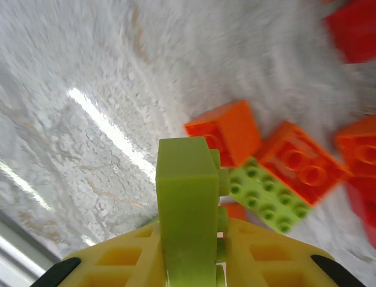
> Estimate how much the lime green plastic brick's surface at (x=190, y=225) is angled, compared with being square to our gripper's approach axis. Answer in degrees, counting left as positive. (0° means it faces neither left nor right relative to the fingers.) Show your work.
Normal (right, down, forward): [0.05, 0.39, -0.92]
Fingers: [0.01, -0.43, 0.91]
Result: -4
